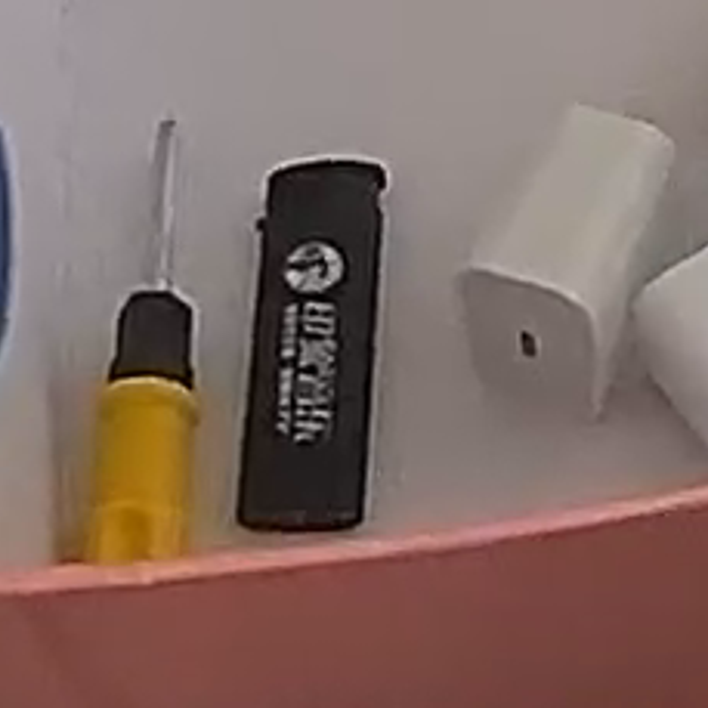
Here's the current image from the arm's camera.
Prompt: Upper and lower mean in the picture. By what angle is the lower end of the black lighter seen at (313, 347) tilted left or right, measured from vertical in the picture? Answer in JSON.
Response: {"direction": "left", "degrees": 4}

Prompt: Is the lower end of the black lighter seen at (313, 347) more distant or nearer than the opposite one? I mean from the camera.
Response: nearer

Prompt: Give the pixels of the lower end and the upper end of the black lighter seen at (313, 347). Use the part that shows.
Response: (299, 536) and (328, 157)

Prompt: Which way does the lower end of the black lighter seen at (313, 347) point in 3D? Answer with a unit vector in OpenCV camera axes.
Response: [-0.05, 0.85, -0.52]

